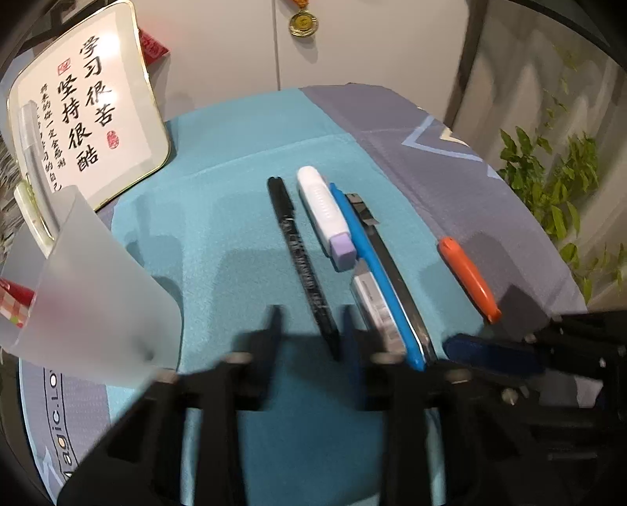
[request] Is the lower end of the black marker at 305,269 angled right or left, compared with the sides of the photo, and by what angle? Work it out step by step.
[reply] Ends: lower 339,360; upper 271,177
Result: right by 20°
